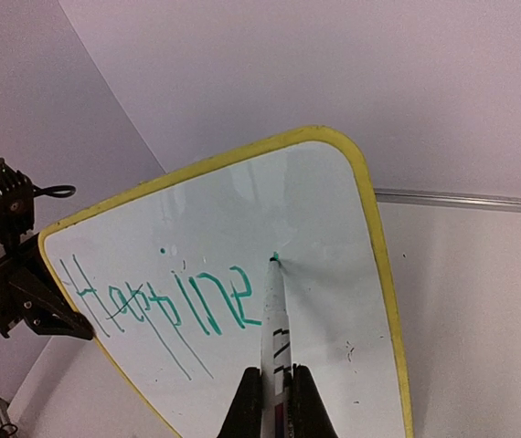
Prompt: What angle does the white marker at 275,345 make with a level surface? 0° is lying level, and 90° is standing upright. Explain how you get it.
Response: Ends: lower 277,437; upper 273,254
Axis, upper to lower (right, down, forward): [-0.03, 0.38, -0.92]
Up: [-0.40, -0.69, -0.61]
Result: 18 deg.

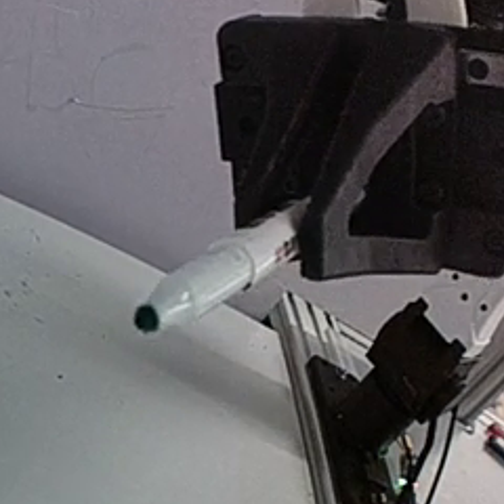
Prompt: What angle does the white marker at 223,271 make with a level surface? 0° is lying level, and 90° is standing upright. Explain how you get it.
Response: Ends: left 135,323; right 311,217
Axis, right to left (right, down, forward): [-0.45, 0.26, -0.86]
Up: [0.56, -0.75, -0.35]
Result: 9 deg.

